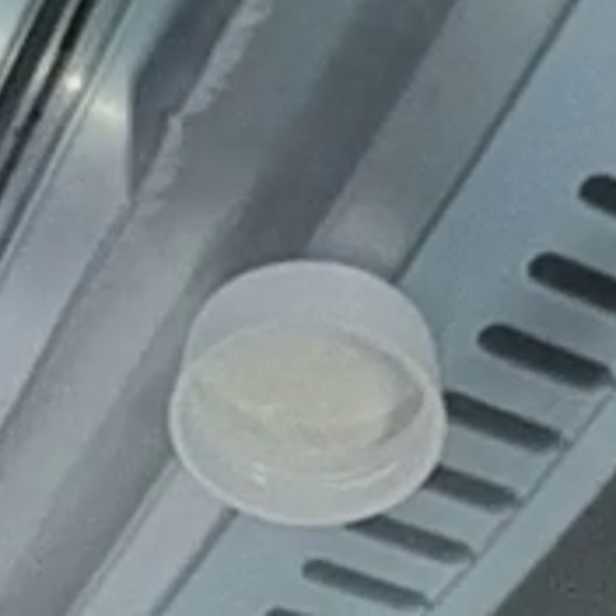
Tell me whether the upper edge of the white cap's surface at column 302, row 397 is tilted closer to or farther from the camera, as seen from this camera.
closer
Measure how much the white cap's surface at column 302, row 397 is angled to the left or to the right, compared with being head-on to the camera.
5 deg left
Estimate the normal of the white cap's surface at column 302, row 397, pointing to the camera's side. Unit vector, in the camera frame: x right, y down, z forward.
[-0.06, 0.54, -0.84]
